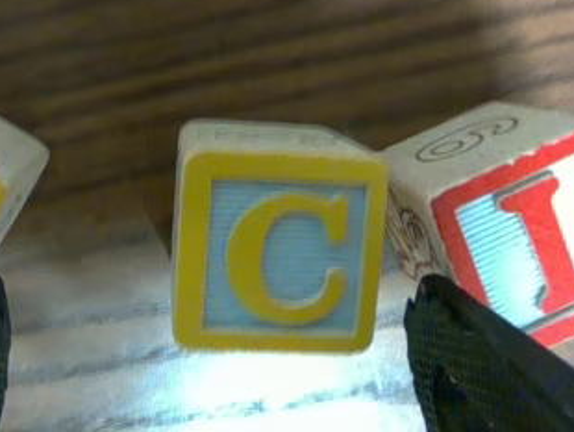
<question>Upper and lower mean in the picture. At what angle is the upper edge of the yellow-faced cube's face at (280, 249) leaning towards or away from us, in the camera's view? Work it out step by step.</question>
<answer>Normal (right, down, forward): (0.18, 0.26, -0.95)
Result: Towards by 19 deg.</answer>
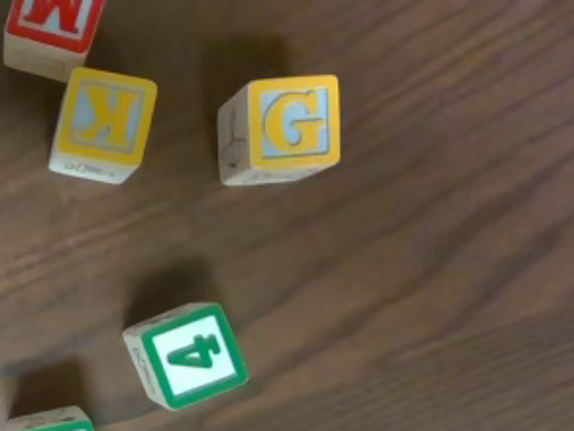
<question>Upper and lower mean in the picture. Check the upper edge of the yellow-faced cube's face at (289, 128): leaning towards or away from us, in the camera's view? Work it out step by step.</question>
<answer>Normal (right, down, forward): (0.40, -0.14, -0.90)
Result: Away.</answer>
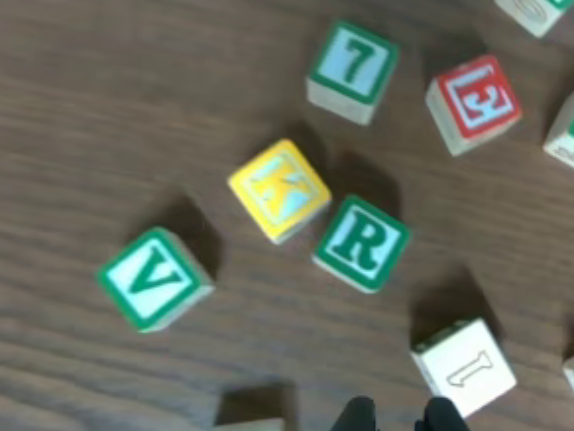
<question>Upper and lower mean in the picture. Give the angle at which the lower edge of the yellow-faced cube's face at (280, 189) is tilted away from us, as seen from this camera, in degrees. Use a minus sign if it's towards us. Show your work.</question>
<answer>Normal (right, down, forward): (-0.05, -0.12, -0.99)
Result: -9</answer>
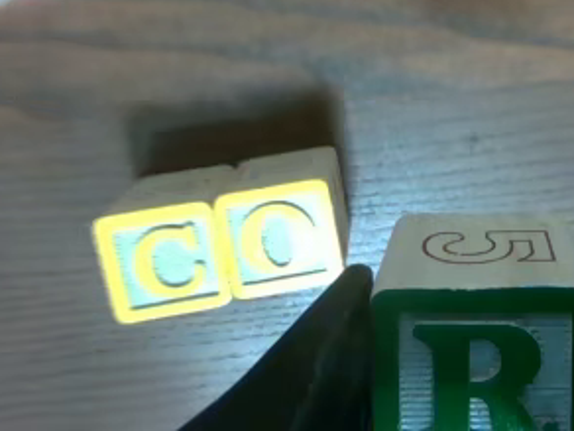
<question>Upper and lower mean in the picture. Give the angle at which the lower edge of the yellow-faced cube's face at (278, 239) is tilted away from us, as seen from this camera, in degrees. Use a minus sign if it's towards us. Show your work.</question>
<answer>Normal (right, down, forward): (-0.13, 0.36, -0.93)
Result: 23</answer>
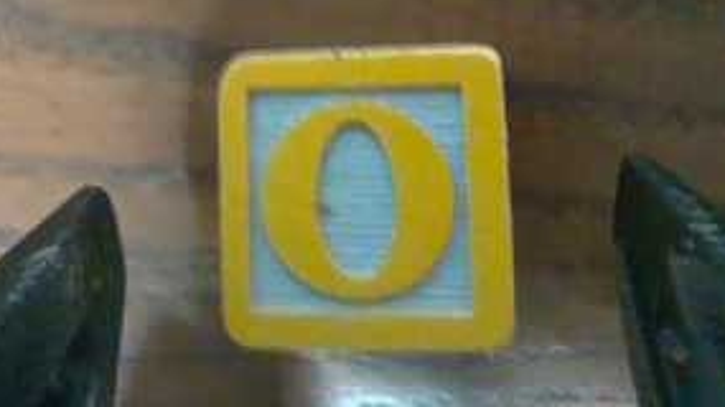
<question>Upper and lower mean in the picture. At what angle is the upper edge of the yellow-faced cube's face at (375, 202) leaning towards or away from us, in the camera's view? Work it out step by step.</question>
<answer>Normal (right, down, forward): (-0.12, 0.20, -0.97)
Result: Towards by 11 deg.</answer>
